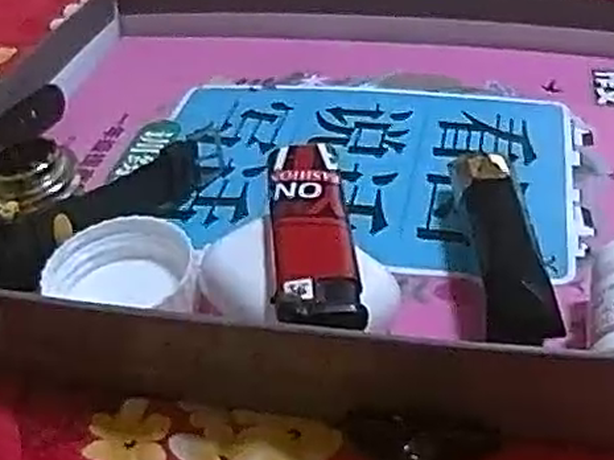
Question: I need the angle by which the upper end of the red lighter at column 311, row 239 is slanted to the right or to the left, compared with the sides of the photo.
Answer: 6° to the left

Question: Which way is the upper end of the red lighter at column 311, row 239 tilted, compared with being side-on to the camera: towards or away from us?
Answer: Away from us

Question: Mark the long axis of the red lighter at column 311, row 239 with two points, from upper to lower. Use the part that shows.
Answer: column 302, row 143 and column 321, row 335

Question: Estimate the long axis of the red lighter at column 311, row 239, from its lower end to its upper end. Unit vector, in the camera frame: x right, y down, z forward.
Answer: (-0.06, -0.63, 0.78)

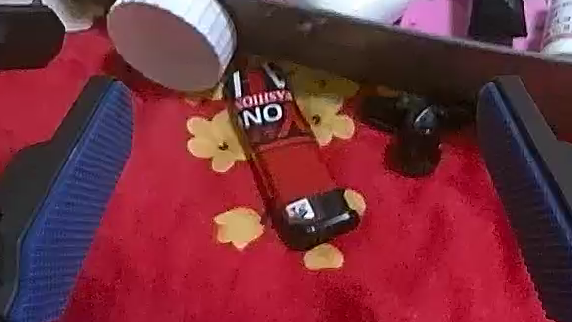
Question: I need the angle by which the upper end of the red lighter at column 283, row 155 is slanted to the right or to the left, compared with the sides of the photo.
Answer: 22° to the left

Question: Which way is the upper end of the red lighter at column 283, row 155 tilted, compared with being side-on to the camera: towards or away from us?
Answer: Away from us

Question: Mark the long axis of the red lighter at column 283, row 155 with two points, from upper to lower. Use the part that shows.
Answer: column 247, row 65 and column 320, row 243

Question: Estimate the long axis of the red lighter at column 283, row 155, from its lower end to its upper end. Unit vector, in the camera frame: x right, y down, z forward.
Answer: (-0.30, -0.77, 0.57)

